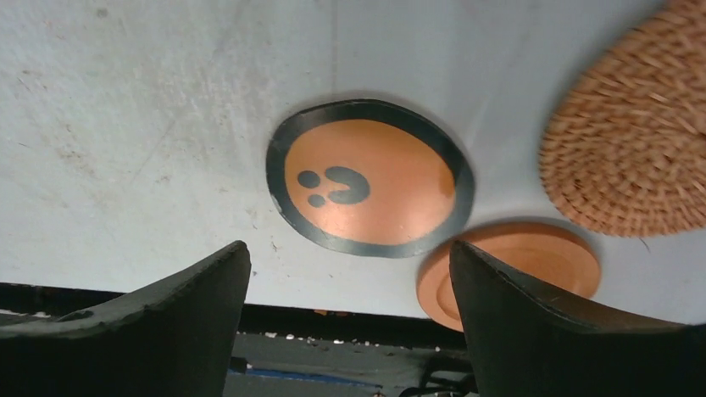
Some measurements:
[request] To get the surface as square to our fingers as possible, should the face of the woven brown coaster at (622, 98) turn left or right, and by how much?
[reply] turn it right by 5°
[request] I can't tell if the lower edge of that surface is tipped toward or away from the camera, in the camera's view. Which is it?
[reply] away
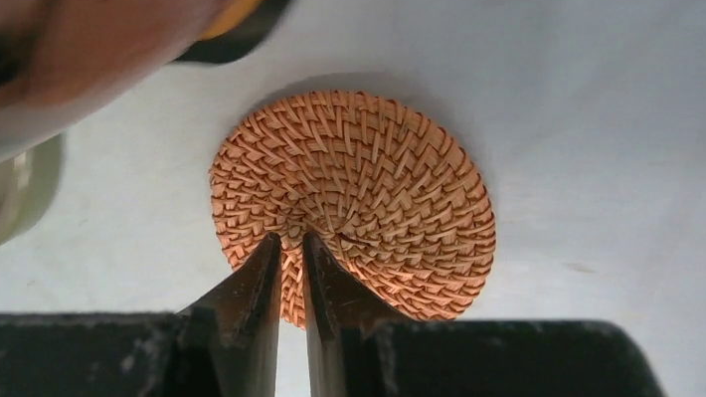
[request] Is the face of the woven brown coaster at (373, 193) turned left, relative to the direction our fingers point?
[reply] yes
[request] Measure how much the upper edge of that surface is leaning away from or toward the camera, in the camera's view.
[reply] toward by 24°
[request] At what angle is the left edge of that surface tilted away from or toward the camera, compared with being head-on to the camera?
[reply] away by 6°
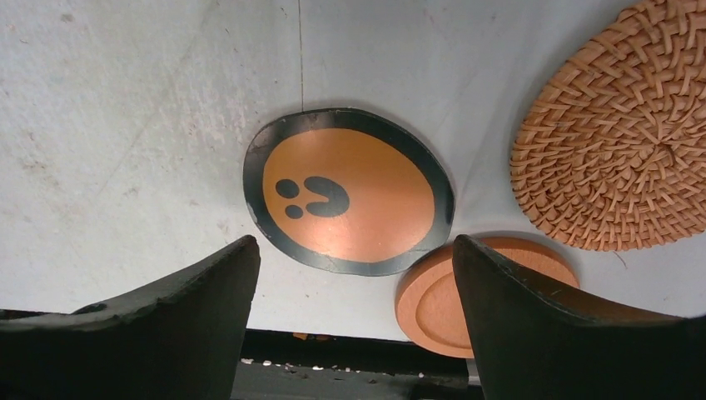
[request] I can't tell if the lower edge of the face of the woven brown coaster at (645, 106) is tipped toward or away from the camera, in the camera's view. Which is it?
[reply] away
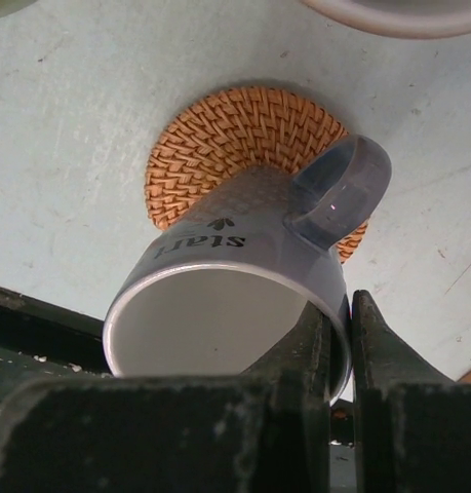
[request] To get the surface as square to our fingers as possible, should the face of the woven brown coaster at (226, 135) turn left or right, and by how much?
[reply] turn it left by 6°
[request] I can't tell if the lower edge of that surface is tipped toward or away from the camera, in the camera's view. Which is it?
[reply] away
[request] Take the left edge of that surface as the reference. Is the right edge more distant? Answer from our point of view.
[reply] no
